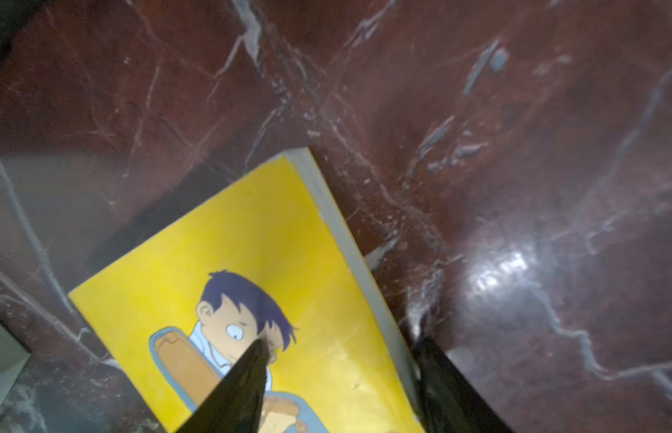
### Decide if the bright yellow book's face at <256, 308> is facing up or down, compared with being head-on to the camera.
Down

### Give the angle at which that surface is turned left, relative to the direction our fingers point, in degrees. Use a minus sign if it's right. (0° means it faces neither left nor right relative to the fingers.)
12

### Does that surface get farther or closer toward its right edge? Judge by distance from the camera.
Closer

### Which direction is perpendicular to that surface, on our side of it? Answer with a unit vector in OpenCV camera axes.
(-0.23, 0.29, -0.93)

